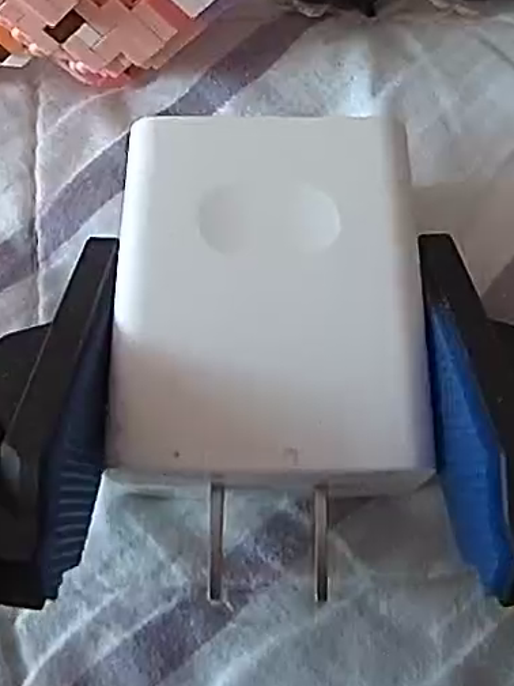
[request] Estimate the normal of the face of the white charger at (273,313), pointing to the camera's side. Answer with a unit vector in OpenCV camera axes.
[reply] (-0.03, -0.30, -0.95)
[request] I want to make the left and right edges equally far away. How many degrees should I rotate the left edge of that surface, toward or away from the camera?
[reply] Turn it toward the camera by 1°
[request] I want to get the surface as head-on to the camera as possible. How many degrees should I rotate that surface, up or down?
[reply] Turn it down by 20°
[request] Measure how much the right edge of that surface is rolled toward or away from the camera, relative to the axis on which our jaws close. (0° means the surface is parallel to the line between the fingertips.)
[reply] Toward the camera by 2°
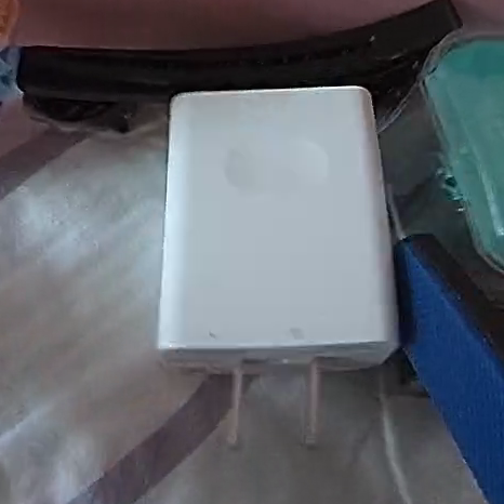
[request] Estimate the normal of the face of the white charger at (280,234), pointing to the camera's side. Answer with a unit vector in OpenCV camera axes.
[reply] (0.06, -0.29, -0.95)
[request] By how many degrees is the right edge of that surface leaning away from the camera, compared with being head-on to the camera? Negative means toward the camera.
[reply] 6
